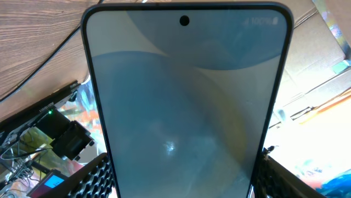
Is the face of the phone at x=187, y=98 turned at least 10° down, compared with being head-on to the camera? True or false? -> True.
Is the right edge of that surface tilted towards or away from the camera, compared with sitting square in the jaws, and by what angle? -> 2° towards.
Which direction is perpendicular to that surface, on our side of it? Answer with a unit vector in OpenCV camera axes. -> x=-0.03, y=0.40, z=-0.92
